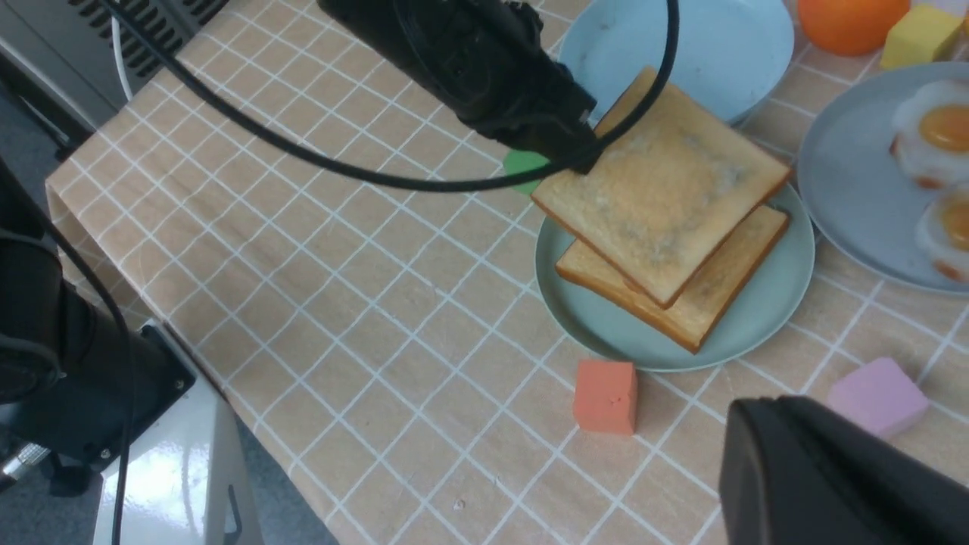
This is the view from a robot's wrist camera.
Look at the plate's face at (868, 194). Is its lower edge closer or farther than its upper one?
closer

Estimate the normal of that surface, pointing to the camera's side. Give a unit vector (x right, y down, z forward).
x=-0.29, y=-0.48, z=-0.83

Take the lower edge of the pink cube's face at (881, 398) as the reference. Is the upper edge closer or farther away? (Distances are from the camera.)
farther away

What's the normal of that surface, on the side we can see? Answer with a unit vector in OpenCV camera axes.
x=-0.29, y=-0.51, z=-0.81

